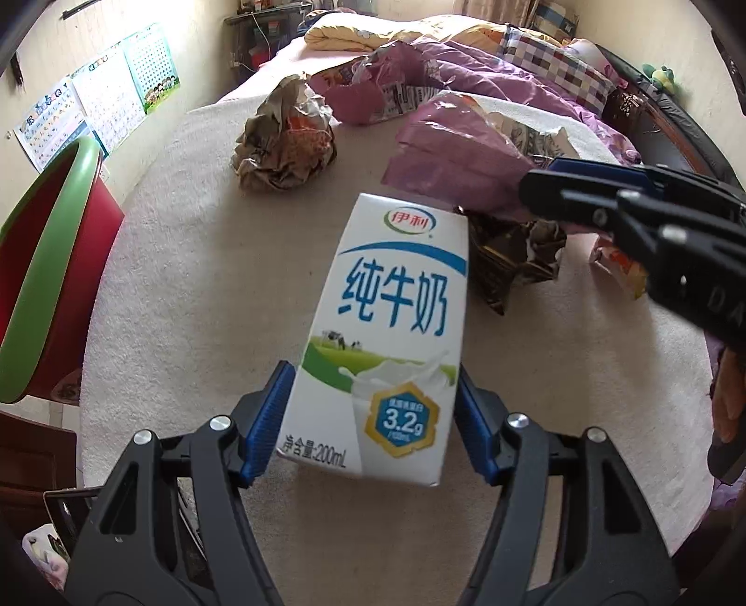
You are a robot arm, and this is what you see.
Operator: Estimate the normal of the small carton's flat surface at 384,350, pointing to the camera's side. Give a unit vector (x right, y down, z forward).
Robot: x=0.06, y=-0.41, z=-0.91
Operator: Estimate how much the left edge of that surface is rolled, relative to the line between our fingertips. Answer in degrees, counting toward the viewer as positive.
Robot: 2
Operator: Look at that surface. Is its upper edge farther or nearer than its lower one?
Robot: farther
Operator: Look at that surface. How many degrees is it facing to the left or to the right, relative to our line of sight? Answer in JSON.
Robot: {"direction": "right", "degrees": 6}
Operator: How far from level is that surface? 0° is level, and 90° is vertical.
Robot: 1°
